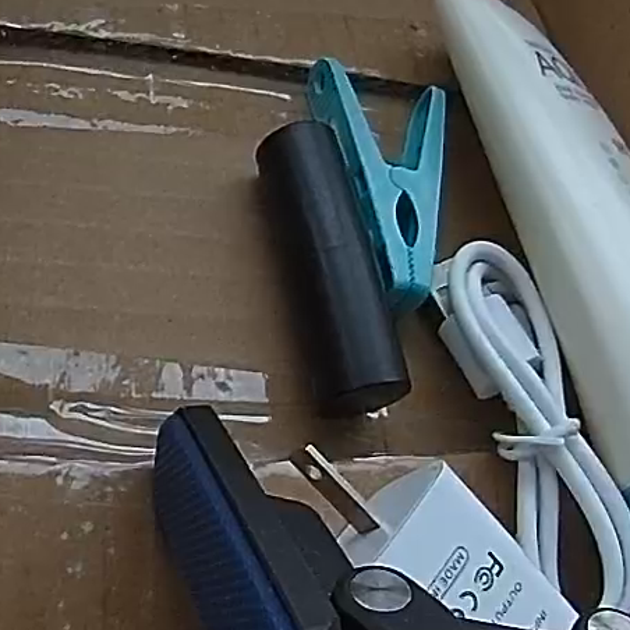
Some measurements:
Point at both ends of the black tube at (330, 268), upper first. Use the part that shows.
(286, 125) and (365, 412)

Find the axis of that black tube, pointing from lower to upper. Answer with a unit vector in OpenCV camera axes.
(-0.24, -0.90, 0.35)

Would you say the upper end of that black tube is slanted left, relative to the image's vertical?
yes

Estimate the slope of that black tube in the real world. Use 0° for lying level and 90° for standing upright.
0 deg

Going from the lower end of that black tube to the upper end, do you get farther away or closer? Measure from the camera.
farther away

